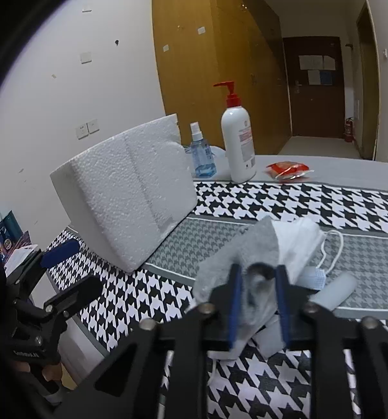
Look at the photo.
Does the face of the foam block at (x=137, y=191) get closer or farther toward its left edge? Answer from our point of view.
Closer
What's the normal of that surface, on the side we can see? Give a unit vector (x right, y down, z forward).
x=0.78, y=0.08, z=-0.61
